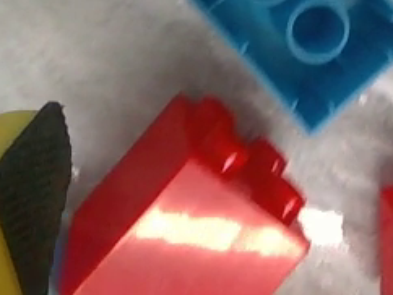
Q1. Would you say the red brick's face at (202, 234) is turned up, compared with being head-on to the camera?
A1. No.

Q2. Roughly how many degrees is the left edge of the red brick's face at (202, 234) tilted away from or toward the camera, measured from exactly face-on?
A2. 7 degrees toward the camera.

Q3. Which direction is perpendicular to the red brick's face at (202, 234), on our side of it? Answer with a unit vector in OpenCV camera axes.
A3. [0.10, 0.42, -0.90]

